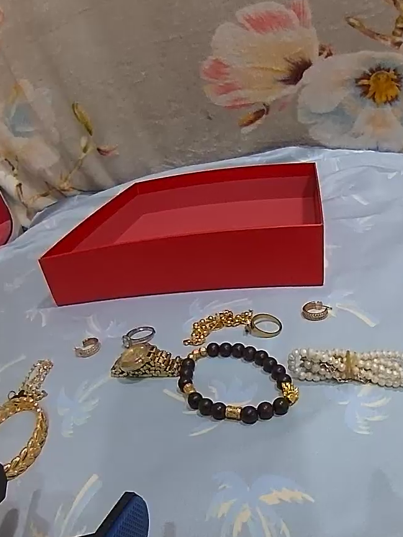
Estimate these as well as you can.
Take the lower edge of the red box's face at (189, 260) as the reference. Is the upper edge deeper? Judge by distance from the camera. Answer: No.
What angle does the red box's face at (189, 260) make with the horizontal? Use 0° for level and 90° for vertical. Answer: 89 degrees.
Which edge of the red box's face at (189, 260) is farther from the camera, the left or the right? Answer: Left.
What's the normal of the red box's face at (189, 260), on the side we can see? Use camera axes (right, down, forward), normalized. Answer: [-0.22, 0.45, -0.86]
